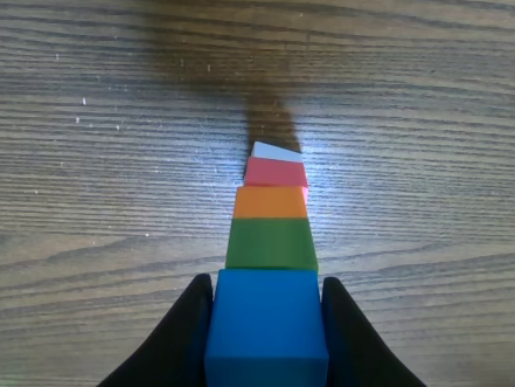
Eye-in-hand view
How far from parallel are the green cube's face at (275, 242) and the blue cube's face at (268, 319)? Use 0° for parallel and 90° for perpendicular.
10 degrees

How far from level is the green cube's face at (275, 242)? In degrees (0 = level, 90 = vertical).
89 degrees

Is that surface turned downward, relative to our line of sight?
no

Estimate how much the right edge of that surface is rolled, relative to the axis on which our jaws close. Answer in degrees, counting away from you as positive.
-1

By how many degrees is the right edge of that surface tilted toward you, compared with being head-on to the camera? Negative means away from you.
-2

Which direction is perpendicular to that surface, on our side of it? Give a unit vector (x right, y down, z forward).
[0.00, -0.90, -0.44]

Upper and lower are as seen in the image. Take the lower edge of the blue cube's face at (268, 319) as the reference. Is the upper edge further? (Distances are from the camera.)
yes

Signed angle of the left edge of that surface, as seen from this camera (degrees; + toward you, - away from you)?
-1

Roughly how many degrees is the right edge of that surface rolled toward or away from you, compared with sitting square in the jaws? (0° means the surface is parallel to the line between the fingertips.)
2 degrees toward me

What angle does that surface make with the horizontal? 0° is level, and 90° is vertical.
80 degrees

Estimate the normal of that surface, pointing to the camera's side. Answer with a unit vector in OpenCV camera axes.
[-0.03, -0.81, -0.58]

